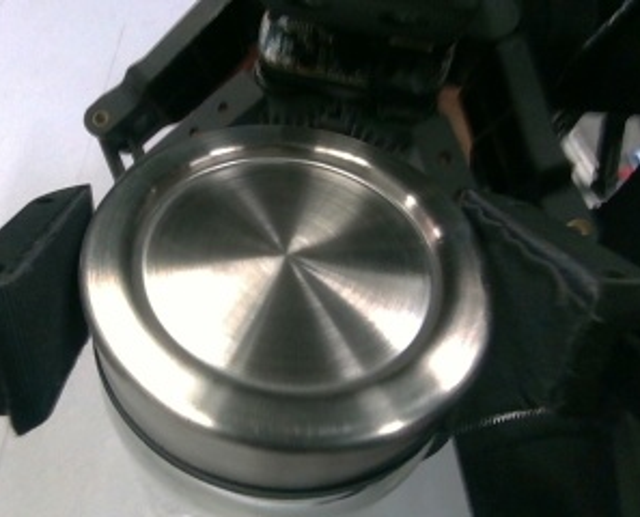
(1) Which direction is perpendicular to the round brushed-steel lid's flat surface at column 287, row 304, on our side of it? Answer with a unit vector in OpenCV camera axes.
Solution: (0.19, -0.56, -0.81)
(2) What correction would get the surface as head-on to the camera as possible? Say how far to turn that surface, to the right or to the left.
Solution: turn it to the left by 9°
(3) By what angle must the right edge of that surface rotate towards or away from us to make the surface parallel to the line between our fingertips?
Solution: turn it towards us by 3°
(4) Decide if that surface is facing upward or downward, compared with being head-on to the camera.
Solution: upward
